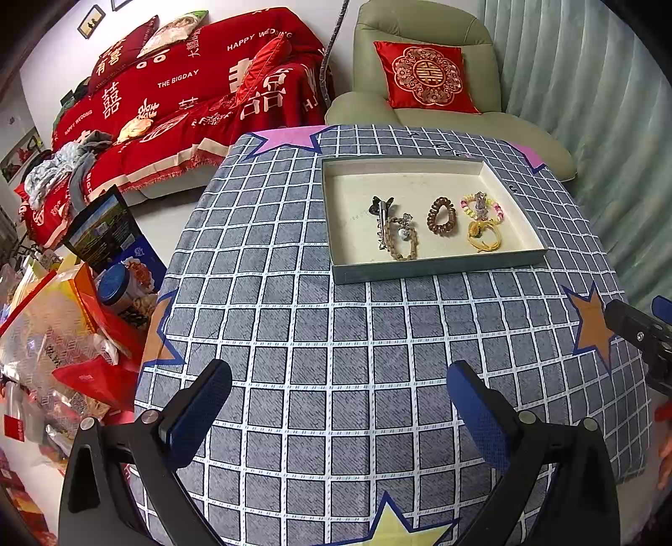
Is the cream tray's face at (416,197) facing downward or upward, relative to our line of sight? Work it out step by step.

Normal (right, down, forward): (-0.05, -0.57, -0.82)
Result: up

